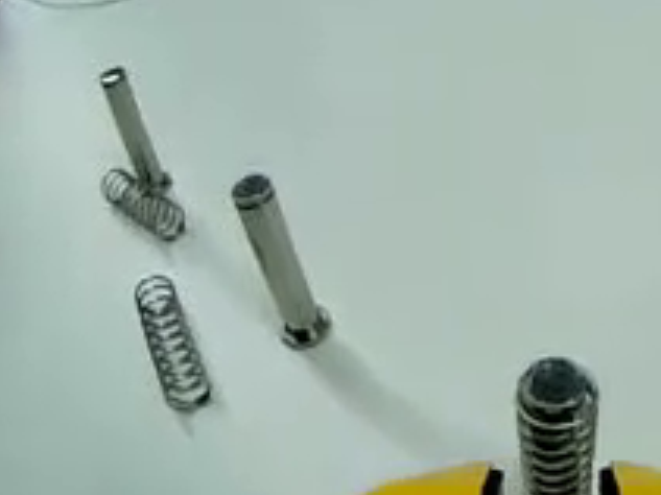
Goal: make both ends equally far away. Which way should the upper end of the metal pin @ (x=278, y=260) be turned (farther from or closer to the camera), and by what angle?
Turn it 42° farther from the camera

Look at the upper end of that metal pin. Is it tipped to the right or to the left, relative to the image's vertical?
Left

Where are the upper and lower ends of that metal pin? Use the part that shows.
(x=247, y=175) and (x=312, y=345)

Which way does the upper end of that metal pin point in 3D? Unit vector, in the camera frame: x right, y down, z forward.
(-0.22, -0.71, -0.67)

